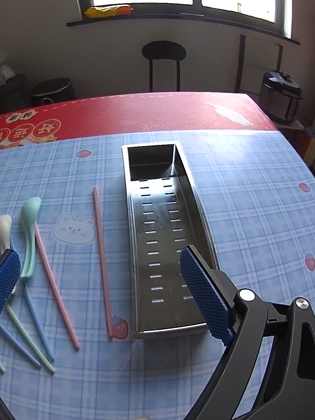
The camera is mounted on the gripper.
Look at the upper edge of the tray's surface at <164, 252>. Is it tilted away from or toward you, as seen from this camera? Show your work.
Normal (right, down, forward): [0.05, -0.59, -0.80]
Result: Away.
